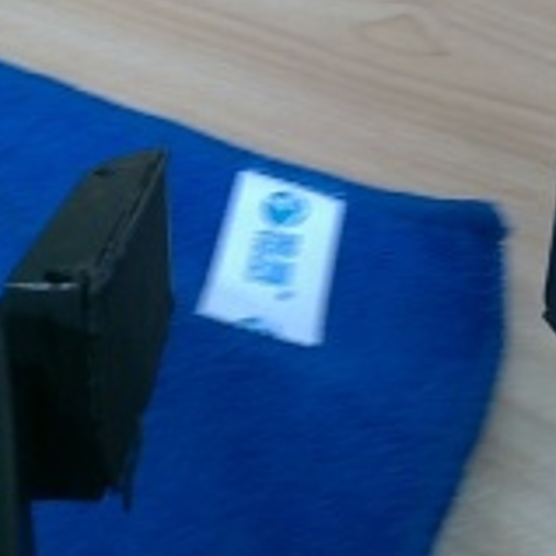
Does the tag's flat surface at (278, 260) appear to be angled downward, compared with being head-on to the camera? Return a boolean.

false

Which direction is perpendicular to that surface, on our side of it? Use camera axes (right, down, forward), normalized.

[-0.02, -0.38, -0.93]

